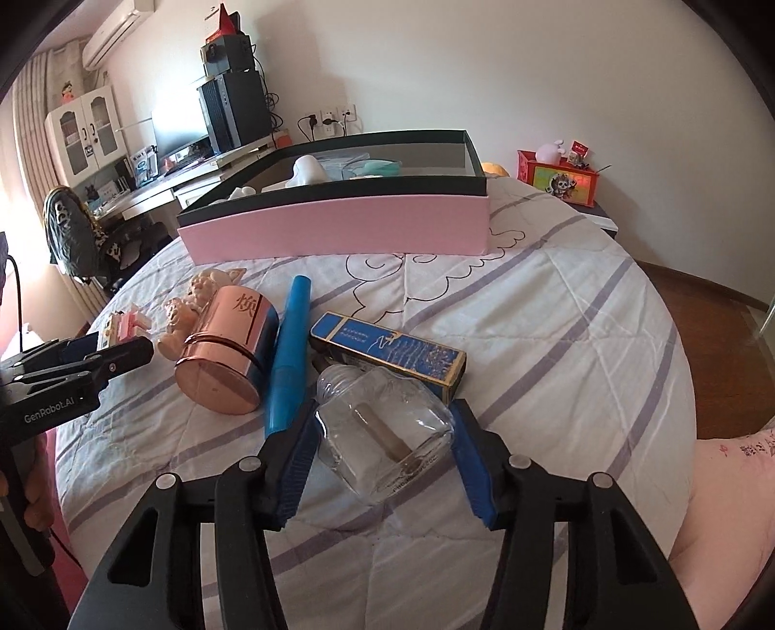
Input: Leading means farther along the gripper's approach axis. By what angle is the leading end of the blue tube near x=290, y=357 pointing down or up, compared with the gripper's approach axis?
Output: 28 deg up
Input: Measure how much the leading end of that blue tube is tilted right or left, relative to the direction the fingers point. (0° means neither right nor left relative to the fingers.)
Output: 6 deg left
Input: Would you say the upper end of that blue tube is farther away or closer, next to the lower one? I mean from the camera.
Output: farther away
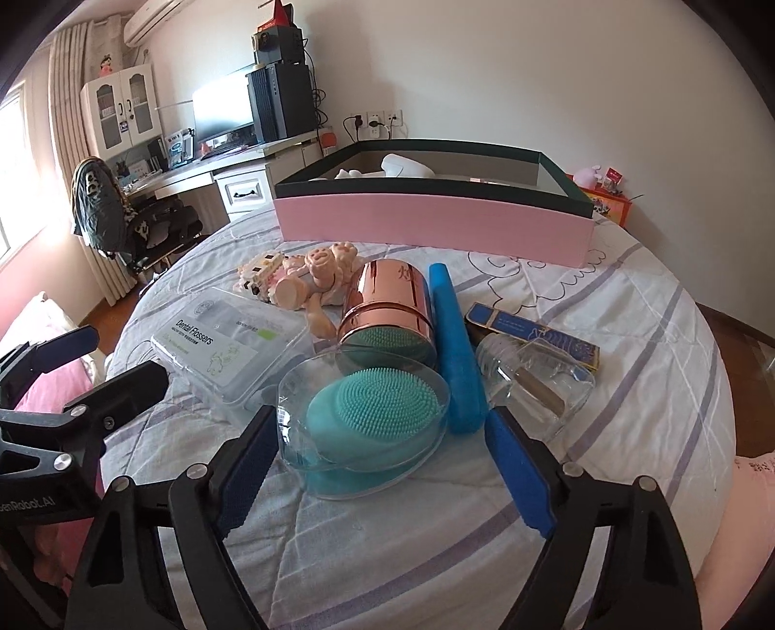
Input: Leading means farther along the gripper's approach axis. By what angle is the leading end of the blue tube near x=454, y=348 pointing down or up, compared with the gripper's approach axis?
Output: 31 deg up
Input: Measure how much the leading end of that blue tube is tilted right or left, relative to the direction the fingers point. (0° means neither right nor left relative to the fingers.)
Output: 0 deg
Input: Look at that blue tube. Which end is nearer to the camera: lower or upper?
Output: lower
